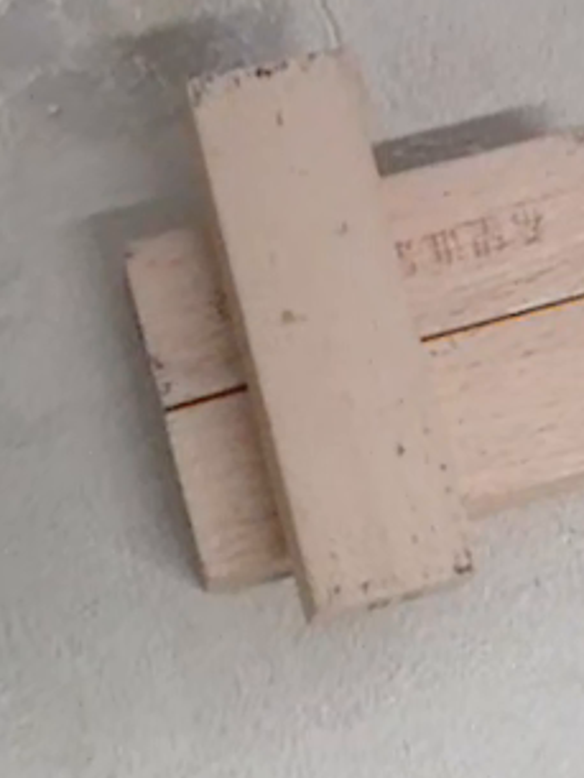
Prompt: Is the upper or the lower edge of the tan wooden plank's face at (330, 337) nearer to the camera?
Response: lower

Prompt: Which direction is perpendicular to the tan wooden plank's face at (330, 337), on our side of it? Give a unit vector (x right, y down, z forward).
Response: x=0.05, y=-0.27, z=-0.96

